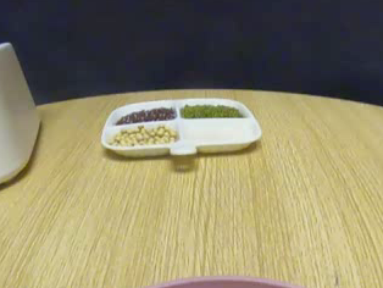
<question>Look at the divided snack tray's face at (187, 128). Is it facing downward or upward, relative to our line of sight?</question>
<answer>up</answer>
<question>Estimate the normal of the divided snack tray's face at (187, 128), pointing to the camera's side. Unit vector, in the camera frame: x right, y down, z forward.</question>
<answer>[-0.08, -0.91, -0.41]</answer>
